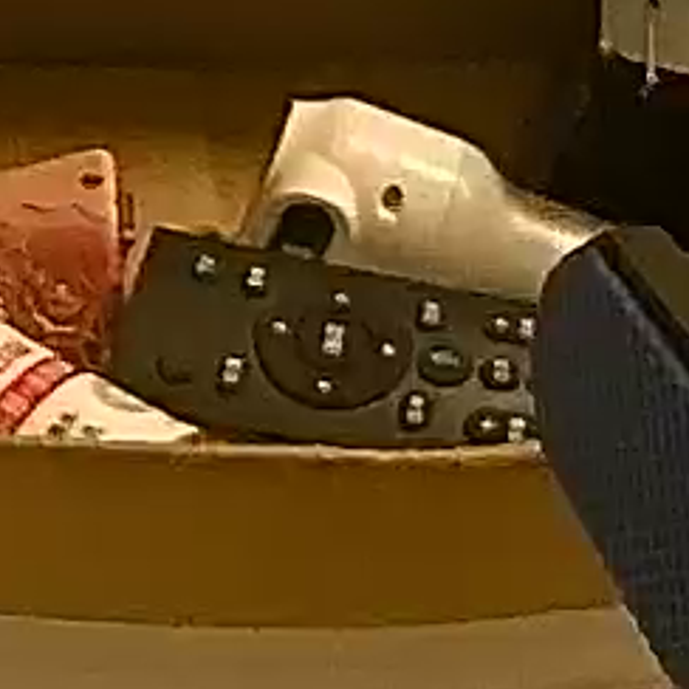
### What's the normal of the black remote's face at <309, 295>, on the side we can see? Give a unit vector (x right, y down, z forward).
(0.19, -0.62, -0.77)

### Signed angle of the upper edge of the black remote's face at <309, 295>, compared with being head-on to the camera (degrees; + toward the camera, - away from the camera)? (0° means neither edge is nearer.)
-40

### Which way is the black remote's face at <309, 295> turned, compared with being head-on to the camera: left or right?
right

